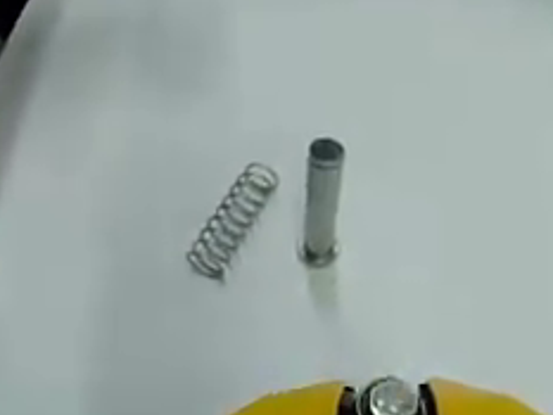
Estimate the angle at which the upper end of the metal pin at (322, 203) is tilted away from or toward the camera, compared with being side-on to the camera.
toward by 54°

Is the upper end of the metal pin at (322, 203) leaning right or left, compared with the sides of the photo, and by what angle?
right by 3°

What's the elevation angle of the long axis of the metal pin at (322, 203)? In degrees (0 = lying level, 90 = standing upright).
88°

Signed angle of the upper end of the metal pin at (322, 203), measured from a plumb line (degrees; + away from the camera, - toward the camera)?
-2

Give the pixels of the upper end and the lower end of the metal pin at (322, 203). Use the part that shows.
(326, 139) and (318, 267)

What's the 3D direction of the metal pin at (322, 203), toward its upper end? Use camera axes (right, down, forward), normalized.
[-0.03, -0.60, -0.80]

